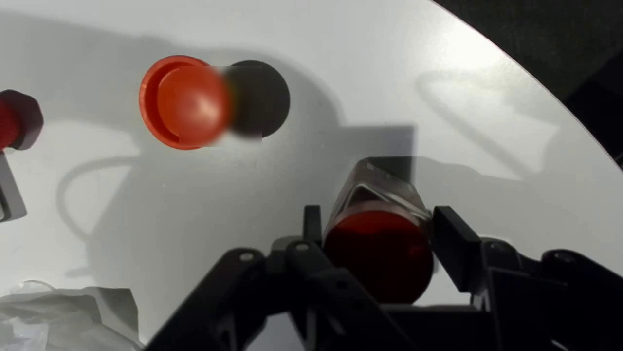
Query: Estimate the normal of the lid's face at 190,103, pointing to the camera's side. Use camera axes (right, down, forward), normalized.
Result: x=-0.19, y=0.20, z=-0.96
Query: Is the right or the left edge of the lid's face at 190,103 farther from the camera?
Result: the left edge
